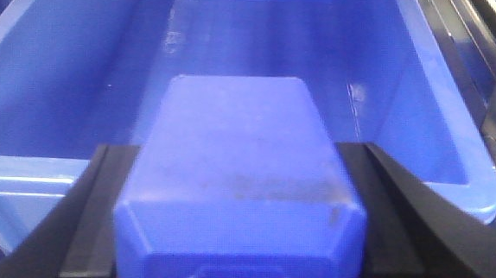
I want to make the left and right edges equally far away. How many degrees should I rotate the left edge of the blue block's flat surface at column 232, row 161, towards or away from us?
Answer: turn it away from us by 1°
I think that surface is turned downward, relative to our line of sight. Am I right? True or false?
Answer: false
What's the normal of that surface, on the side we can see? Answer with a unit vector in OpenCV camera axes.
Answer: (0.03, -0.84, -0.55)
